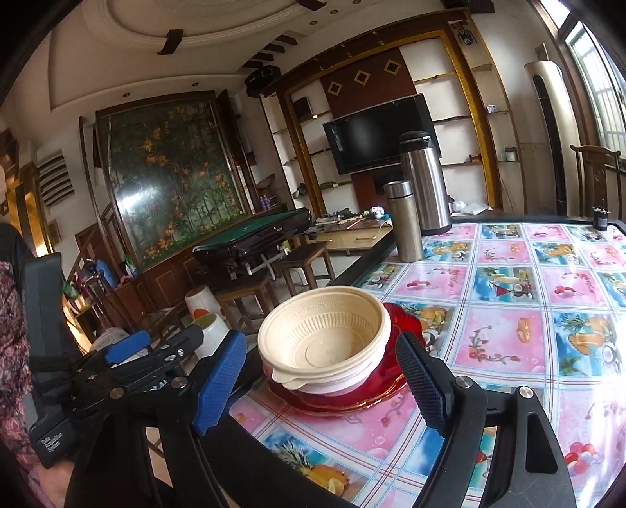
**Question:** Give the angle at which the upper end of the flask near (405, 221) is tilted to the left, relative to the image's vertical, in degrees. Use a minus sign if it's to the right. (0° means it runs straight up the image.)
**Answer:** 11

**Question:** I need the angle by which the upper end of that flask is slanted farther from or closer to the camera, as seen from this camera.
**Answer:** 15 degrees closer

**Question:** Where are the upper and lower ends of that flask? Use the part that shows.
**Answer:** (396, 181) and (412, 262)

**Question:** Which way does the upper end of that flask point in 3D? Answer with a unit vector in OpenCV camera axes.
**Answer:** (-0.30, -0.91, -0.28)

